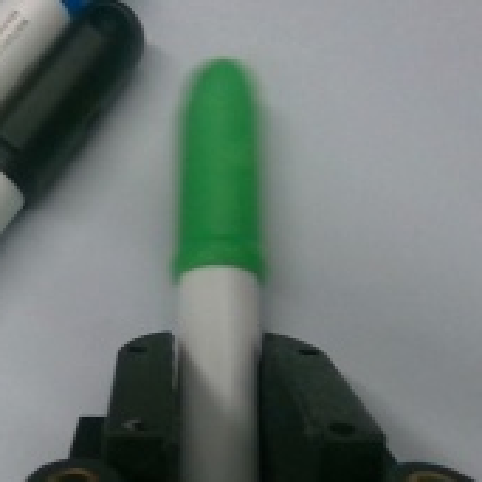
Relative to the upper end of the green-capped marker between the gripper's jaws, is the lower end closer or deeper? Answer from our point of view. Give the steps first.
Ends: lower (218,277); upper (220,60)
Axis, upper to lower (right, down, forward): [0.01, 0.89, -0.45]
Result: Closer.
